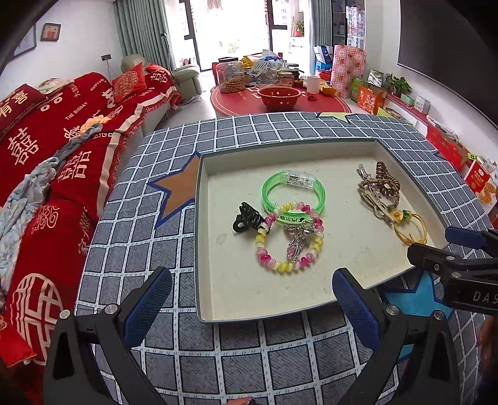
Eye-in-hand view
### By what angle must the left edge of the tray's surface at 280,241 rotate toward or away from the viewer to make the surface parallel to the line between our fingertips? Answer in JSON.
{"turn": "toward", "degrees": 6}

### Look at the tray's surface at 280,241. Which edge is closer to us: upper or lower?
the lower edge

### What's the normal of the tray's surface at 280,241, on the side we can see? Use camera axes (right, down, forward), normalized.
(-0.09, -0.66, -0.74)

